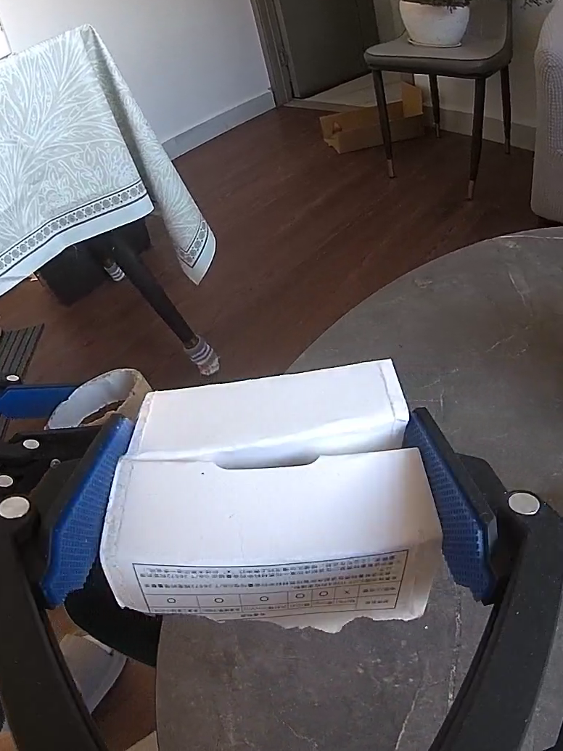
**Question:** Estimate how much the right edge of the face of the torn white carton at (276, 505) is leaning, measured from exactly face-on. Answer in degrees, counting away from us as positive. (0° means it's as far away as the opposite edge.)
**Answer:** -4

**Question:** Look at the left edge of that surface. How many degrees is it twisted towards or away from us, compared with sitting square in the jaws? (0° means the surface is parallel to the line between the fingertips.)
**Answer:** 5 degrees away from us.

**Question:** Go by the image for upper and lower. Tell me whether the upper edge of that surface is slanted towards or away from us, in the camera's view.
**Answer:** Away from us.

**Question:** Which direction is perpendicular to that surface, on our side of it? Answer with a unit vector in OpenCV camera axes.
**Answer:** [-0.05, -0.69, -0.72]

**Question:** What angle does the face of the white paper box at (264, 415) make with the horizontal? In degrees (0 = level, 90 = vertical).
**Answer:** 10 degrees.

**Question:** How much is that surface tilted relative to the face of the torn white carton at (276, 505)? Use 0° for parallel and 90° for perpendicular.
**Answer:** 5 degrees.

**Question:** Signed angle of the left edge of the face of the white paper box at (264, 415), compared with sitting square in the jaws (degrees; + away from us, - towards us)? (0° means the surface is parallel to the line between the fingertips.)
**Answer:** 8

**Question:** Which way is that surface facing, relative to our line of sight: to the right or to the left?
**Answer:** To the left.

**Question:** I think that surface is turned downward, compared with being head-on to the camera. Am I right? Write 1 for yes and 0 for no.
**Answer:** 0

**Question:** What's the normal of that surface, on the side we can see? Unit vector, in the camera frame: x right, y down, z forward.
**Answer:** [-0.11, -0.73, -0.67]

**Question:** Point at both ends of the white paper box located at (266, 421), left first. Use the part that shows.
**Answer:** (125, 433) and (406, 400)

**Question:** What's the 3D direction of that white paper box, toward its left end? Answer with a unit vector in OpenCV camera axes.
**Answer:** [-0.99, 0.13, 0.01]

